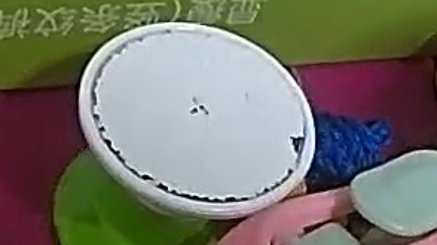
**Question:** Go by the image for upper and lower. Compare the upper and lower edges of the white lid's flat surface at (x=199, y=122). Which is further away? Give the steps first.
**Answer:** Normal (right, down, forward): (0.24, -0.60, -0.77)
Result: Upper.

